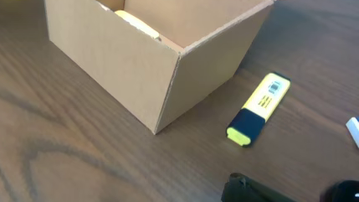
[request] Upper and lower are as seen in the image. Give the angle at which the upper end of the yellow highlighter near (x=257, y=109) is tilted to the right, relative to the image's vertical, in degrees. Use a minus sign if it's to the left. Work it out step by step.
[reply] Ends: upper (x=280, y=75); lower (x=236, y=142)
Result: 34
